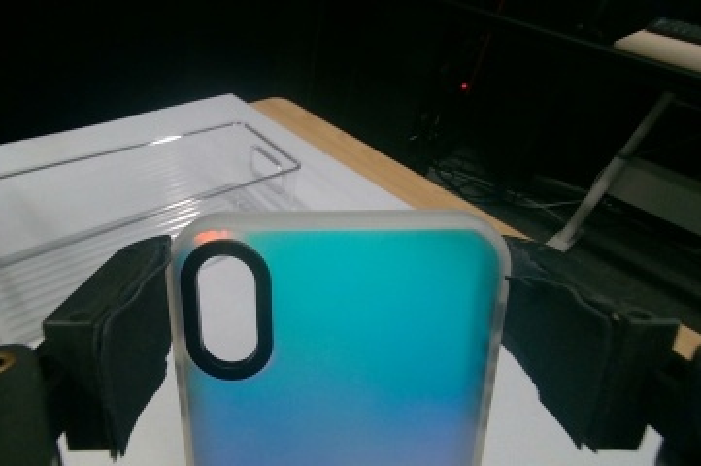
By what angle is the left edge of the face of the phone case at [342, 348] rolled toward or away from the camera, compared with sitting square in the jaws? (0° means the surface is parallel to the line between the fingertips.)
1 degree away.
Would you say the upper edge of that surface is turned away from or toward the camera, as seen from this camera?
Toward.
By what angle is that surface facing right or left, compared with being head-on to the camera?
6 degrees right.
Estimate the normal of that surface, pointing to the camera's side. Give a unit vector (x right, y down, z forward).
[0.11, 0.26, -0.96]
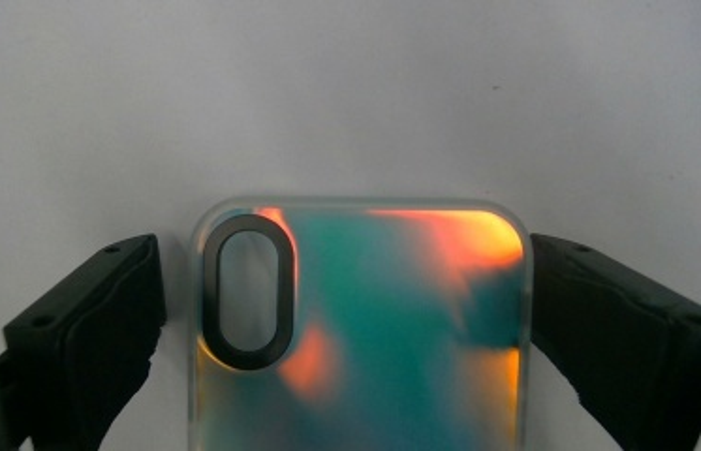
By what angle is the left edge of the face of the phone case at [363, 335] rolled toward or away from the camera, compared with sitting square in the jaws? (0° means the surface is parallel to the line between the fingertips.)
0 degrees.
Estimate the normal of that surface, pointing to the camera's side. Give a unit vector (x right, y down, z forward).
[0.12, 0.06, -0.99]
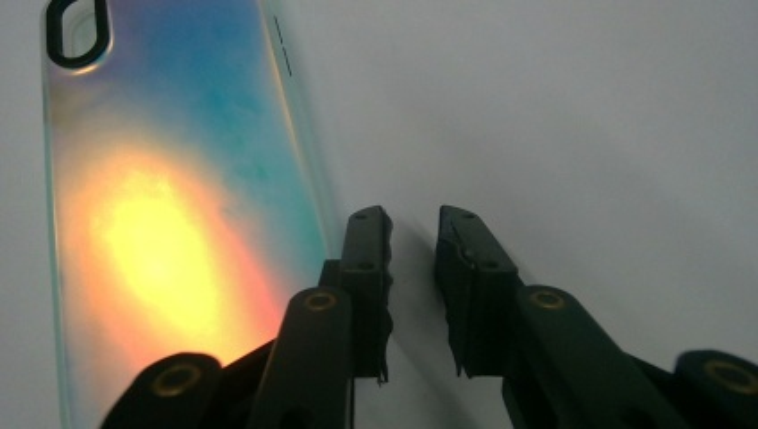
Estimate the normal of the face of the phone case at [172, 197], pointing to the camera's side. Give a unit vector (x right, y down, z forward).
[-0.02, -0.25, -0.97]
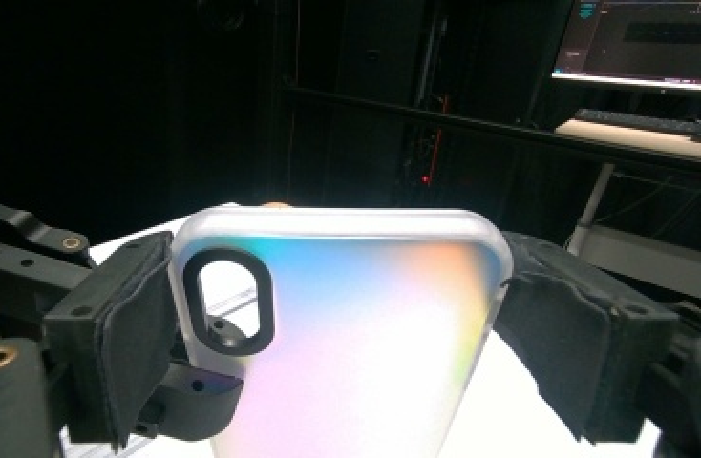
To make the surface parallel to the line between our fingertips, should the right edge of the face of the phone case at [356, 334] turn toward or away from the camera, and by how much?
Turn it 3 degrees away from the camera.
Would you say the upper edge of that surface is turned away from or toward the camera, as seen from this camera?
Toward.
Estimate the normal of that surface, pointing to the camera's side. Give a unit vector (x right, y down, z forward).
[0.06, 0.46, -0.88]
